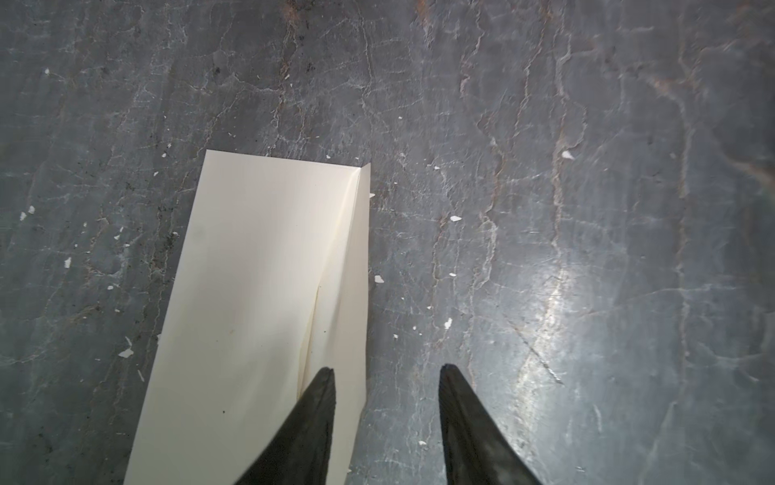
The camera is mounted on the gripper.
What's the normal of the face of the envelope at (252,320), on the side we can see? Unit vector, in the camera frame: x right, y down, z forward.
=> (-0.09, -0.14, -0.99)
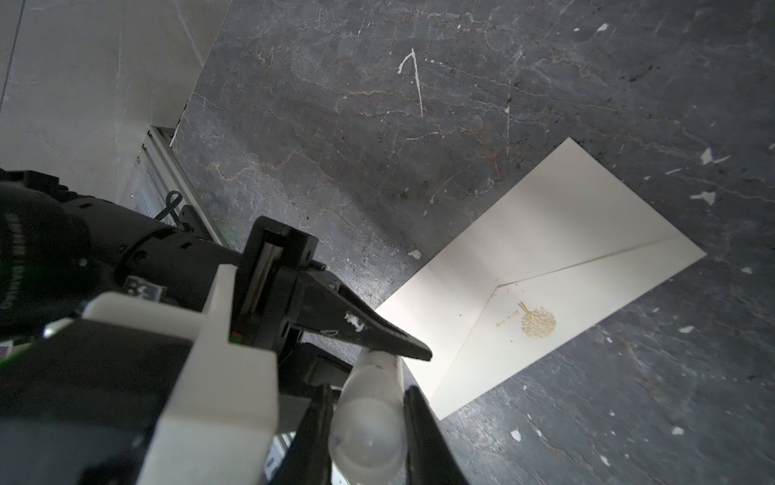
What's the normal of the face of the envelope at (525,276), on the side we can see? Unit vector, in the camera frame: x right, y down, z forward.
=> (-0.42, -0.06, -0.91)
